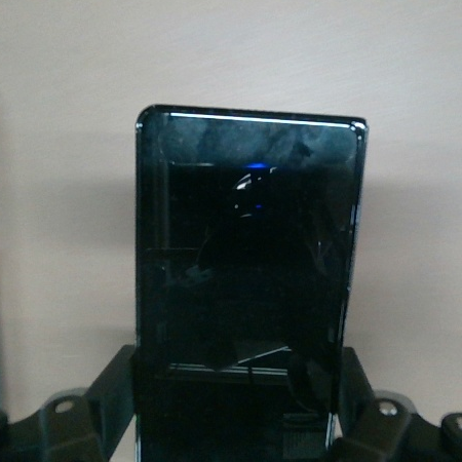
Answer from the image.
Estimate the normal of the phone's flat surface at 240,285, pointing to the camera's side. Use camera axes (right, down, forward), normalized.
x=-0.09, y=0.26, z=-0.96
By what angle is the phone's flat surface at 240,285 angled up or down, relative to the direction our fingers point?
down by 6°
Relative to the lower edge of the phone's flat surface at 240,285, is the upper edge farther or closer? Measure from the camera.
closer
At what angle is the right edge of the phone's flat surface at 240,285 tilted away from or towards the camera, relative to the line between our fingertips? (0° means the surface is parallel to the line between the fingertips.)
towards by 1°
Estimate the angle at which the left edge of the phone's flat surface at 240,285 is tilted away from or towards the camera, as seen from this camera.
away by 4°
